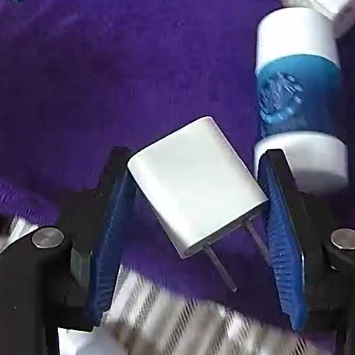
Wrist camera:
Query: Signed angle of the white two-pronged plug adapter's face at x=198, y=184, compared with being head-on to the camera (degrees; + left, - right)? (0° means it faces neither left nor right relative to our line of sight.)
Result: 6
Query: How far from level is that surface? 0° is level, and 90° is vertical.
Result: 5 deg
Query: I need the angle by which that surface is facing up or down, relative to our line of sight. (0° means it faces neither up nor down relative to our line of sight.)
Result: up by 12 deg
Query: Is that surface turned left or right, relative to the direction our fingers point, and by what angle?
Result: left by 9 deg
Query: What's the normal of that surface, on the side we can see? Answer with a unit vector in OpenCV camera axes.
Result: x=-0.15, y=-0.22, z=-0.96
